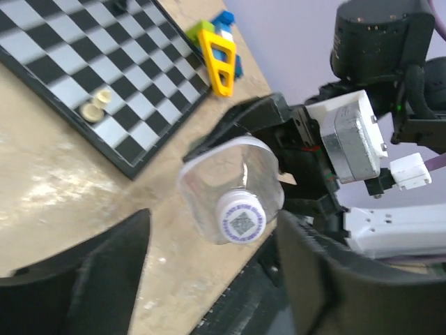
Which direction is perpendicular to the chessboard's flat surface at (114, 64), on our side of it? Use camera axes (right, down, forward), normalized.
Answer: x=0.64, y=-0.31, z=-0.70
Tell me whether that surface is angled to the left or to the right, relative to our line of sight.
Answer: to the right
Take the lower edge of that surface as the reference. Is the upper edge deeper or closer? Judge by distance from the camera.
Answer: deeper
